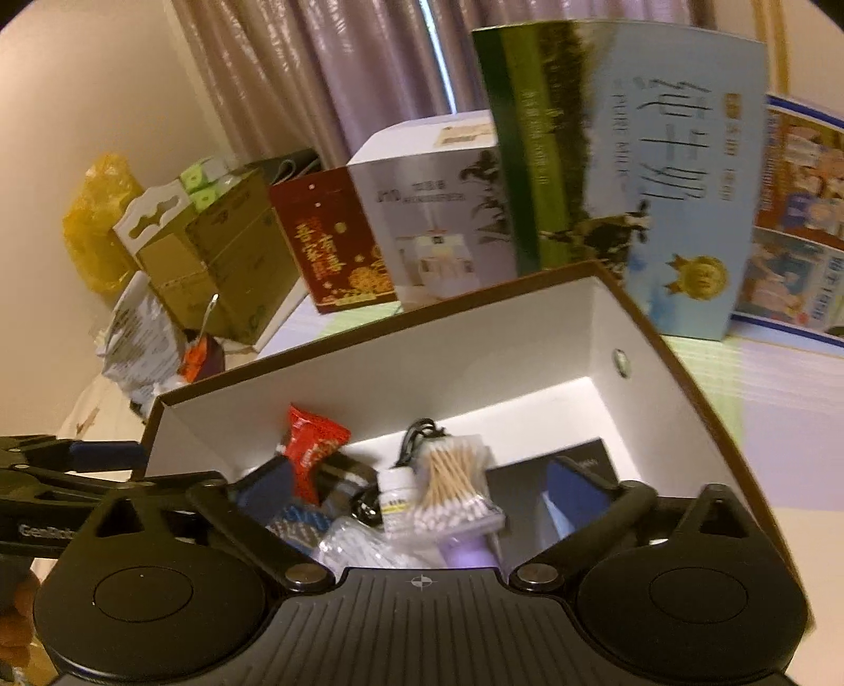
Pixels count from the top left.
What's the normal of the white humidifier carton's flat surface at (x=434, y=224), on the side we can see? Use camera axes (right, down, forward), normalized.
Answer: (-0.35, 0.71, -0.61)
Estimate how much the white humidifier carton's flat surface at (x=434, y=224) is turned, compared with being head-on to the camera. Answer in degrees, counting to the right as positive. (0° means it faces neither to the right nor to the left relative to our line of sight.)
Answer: -23
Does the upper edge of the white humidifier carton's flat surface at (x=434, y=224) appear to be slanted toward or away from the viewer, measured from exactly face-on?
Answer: Toward.
